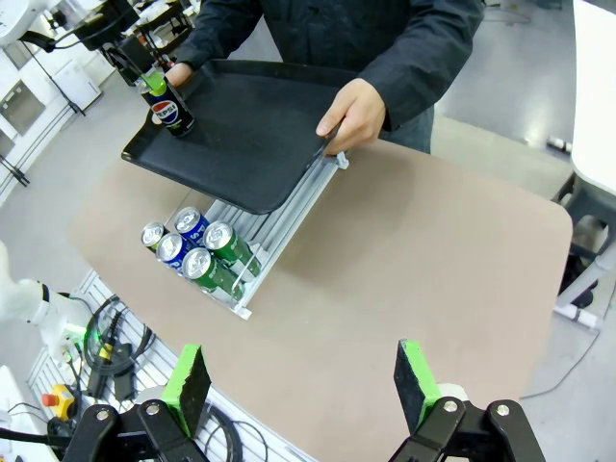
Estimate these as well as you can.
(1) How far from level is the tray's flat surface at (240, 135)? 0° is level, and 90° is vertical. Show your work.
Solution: Normal (right, down, forward): x=-0.29, y=-0.48, z=-0.83
Up: x=-0.25, y=-0.50, z=-0.83
Result: 3 degrees
